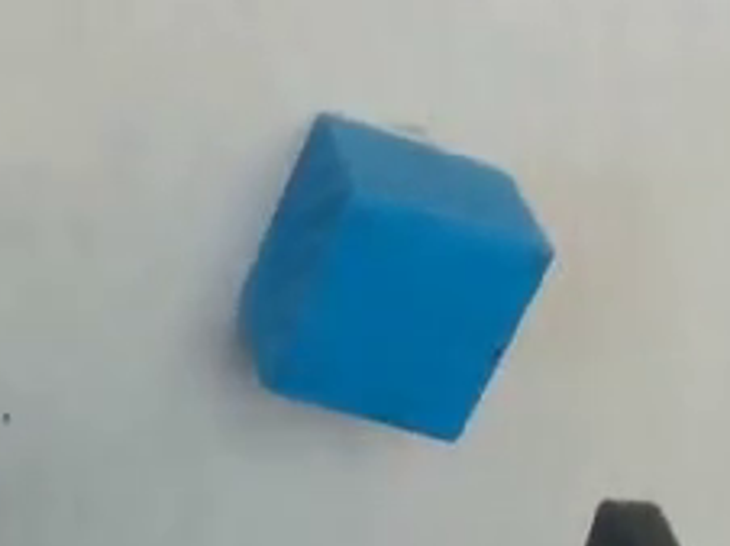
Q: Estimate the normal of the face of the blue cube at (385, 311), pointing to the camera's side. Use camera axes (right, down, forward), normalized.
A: [0.18, 0.39, -0.90]
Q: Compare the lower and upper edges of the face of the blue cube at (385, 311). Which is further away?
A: lower
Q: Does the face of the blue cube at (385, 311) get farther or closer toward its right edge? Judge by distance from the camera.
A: farther
